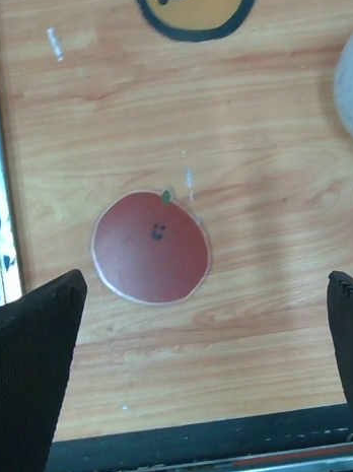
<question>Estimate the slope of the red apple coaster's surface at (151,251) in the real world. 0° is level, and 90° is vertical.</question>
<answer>1 deg</answer>
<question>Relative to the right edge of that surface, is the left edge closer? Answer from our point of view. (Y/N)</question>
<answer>N</answer>
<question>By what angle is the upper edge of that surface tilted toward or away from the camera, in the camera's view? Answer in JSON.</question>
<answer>{"direction": "toward", "degrees": 3}</answer>
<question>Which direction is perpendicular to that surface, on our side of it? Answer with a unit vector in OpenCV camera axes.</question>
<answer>x=-0.16, y=0.02, z=-0.99</answer>
